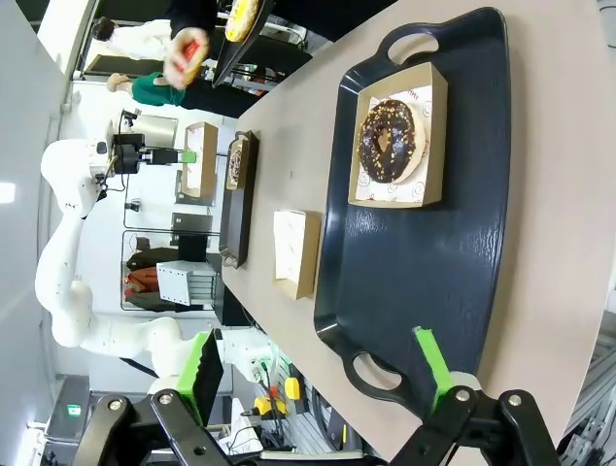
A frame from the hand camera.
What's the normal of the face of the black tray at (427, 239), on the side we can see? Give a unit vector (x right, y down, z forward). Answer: [-0.89, -0.07, -0.45]
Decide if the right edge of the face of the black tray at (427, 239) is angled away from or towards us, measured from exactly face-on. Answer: Towards us
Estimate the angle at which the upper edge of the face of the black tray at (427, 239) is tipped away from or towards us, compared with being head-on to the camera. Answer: Away from us by 5°
